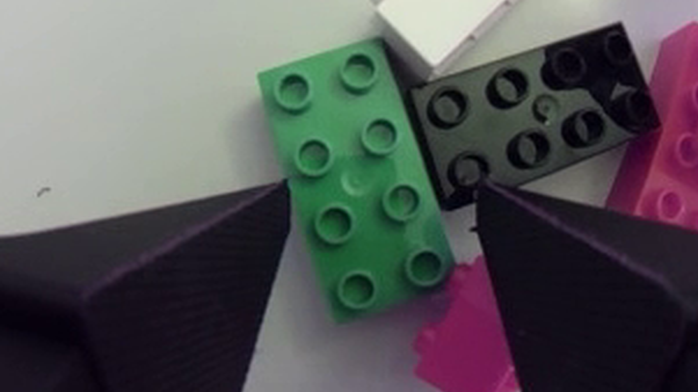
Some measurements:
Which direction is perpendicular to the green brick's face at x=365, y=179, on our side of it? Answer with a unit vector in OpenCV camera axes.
[-0.01, -0.01, -1.00]
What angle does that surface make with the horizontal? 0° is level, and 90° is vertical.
0 deg
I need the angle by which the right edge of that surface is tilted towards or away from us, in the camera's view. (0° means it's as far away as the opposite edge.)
1 deg away from us
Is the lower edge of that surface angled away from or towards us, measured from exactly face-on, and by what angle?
2 deg towards us
